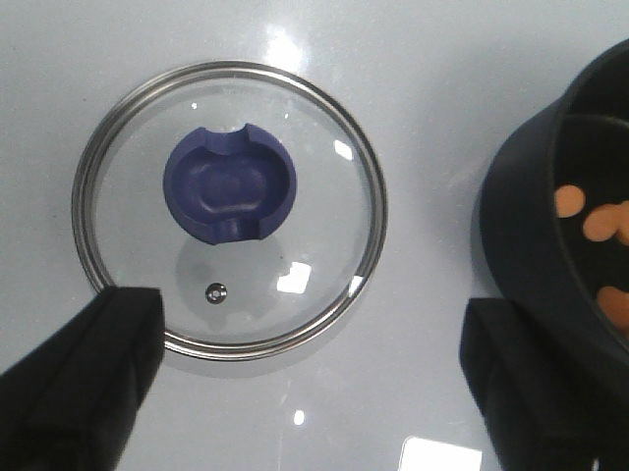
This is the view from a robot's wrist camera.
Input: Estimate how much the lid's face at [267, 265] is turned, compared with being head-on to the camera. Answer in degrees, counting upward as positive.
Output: 5
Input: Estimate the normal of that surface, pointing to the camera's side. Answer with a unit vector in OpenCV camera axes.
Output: x=0.09, y=-0.15, z=-0.98
